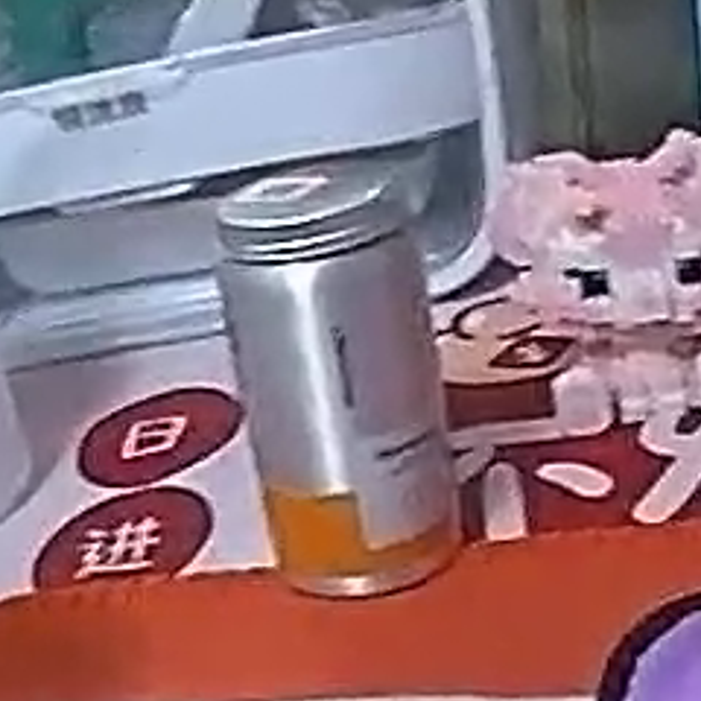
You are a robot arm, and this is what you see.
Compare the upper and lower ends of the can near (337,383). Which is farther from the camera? Lower.
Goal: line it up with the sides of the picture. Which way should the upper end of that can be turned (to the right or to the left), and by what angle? Turn it right by 9 deg.
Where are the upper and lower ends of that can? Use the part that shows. (305,173) and (373,595)
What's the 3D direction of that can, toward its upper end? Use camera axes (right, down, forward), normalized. x=-0.15, y=-0.93, z=-0.34
